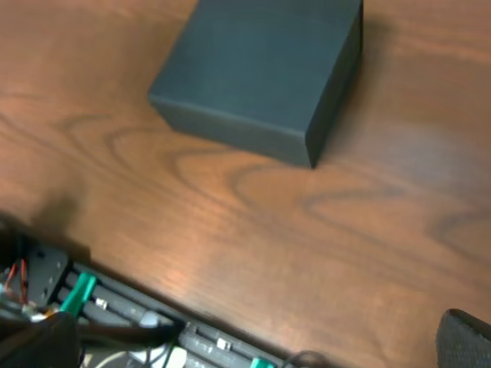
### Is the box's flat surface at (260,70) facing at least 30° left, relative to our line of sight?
no

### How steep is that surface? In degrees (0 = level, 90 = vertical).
0°

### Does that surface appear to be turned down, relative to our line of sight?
no

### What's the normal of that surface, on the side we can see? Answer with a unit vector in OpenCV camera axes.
(-0.28, -0.38, -0.88)

